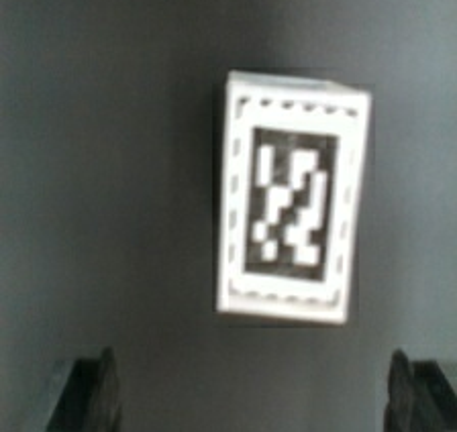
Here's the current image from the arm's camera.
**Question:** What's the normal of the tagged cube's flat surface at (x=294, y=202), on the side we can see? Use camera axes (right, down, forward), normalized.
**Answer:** (-0.01, 0.32, -0.95)

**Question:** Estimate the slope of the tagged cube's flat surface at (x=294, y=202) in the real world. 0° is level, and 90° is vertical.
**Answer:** 3 degrees

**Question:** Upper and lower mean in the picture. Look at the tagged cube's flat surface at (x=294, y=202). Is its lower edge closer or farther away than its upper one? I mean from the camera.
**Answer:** farther away

